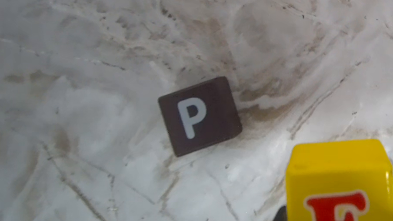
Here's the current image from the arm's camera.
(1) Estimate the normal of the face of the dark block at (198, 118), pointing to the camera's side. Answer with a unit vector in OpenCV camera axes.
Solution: (-0.43, 0.17, -0.89)
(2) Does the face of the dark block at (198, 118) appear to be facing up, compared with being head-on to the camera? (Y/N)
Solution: N
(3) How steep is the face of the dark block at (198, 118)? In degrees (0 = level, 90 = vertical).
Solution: 1°
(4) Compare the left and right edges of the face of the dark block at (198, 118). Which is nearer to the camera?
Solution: The right edge
